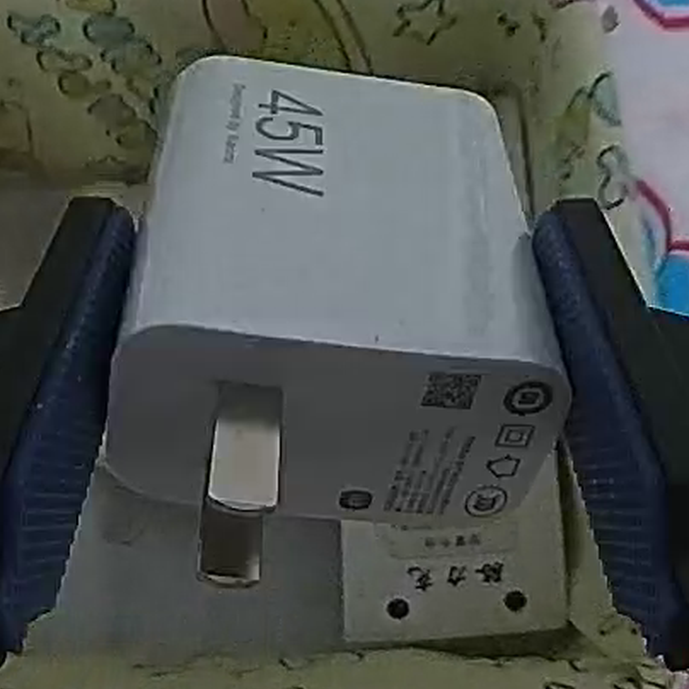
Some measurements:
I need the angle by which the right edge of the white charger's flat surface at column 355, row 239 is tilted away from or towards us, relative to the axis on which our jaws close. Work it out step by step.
Normal (right, down, forward): [0.16, -0.66, -0.73]
Line between the fingertips: [1.00, 0.00, 0.01]
Result: 9° away from us
